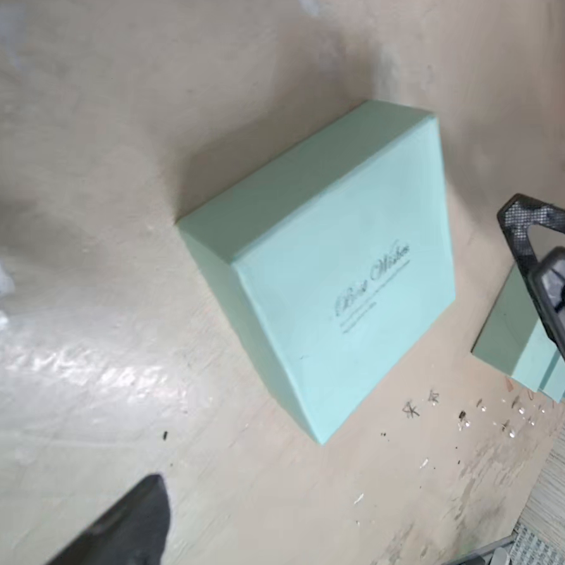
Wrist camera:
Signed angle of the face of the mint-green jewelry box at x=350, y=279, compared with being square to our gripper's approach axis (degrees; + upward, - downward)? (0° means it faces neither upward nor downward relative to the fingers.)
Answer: 2
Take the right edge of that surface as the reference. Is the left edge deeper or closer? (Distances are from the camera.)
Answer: closer
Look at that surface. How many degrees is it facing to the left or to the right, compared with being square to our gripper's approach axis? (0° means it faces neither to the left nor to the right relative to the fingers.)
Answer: 43° to the right
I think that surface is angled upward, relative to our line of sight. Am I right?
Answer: no
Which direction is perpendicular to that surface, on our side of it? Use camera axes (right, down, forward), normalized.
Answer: [0.53, 0.35, -0.77]
